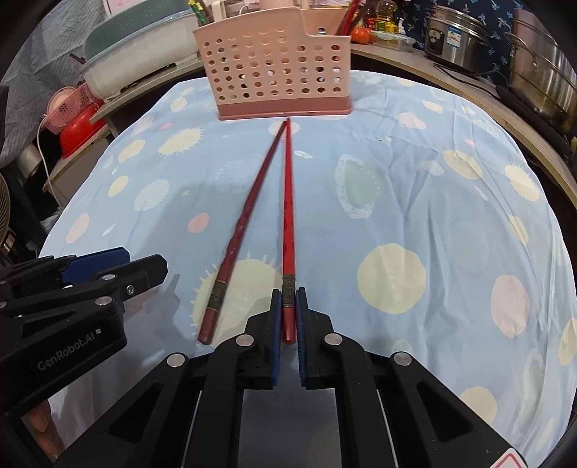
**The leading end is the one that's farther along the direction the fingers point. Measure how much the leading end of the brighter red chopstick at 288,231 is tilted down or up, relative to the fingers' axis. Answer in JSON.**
{"direction": "up", "degrees": 41}

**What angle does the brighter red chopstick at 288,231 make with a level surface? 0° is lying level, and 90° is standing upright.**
2°

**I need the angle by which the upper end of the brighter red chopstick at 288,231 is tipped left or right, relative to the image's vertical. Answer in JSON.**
{"direction": "none", "degrees": 0}

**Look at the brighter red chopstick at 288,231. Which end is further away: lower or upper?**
upper

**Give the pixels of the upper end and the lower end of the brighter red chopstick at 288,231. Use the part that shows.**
288,119 and 289,344

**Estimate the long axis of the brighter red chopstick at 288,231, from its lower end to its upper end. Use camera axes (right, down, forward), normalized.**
x=0.00, y=-0.81, z=0.59

